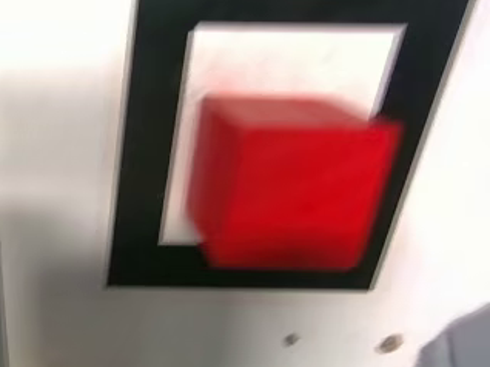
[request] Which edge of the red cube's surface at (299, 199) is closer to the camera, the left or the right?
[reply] The left edge.
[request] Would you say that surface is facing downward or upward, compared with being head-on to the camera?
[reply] Downward.
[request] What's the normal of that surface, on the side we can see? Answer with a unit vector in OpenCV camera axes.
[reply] x=0.30, y=0.33, z=-0.89
